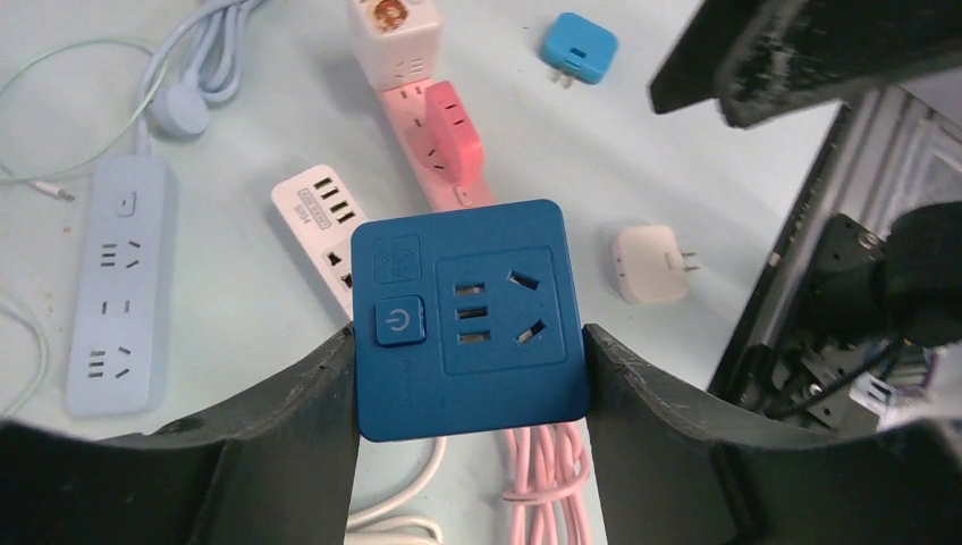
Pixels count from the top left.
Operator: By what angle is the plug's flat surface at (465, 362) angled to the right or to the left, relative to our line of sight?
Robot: 6° left
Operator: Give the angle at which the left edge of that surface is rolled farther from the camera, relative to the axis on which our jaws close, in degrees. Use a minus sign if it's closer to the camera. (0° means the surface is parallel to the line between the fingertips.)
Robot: 3
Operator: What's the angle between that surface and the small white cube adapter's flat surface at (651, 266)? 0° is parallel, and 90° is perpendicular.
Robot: 14°
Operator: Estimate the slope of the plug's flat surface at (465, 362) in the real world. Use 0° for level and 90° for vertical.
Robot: 15°
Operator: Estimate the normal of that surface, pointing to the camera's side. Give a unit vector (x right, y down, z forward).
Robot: x=-0.07, y=-0.28, z=-0.96
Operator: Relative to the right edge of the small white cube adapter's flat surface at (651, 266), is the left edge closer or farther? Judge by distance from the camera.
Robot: Closer
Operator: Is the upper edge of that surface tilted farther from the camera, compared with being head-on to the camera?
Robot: Yes
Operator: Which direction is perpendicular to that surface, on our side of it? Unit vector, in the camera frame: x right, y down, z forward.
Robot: x=0.18, y=-0.29, z=-0.94
